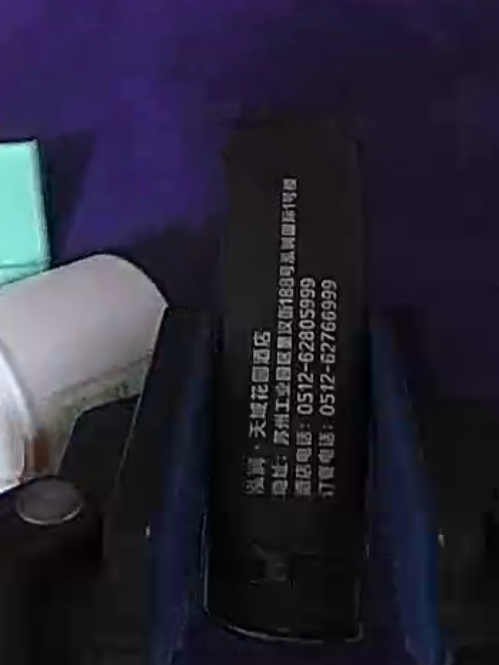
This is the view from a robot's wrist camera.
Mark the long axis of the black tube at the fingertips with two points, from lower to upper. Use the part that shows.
(287, 642) and (293, 117)
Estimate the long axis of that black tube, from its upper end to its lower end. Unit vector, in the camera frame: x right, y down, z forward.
(-0.03, 0.96, -0.27)
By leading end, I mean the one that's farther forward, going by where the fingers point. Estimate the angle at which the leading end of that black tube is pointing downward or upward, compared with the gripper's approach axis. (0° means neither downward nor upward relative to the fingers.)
44° upward
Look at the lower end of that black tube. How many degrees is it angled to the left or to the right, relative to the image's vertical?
1° to the left
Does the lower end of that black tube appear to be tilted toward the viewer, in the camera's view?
yep
